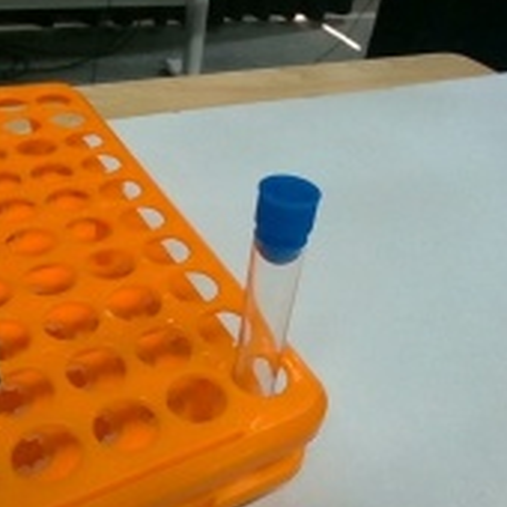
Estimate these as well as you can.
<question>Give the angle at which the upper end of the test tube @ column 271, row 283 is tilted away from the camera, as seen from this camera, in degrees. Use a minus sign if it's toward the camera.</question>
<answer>-42</answer>
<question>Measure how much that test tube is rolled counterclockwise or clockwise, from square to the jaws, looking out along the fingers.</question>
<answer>clockwise by 6°</answer>
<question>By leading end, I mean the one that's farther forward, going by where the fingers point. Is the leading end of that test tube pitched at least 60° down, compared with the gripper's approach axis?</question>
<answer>yes</answer>
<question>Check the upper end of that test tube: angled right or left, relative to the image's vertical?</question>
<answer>right</answer>
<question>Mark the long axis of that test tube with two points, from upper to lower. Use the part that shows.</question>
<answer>column 289, row 175 and column 253, row 393</answer>
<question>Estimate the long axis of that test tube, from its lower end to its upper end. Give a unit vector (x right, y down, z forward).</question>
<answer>(0.11, -0.78, -0.62)</answer>
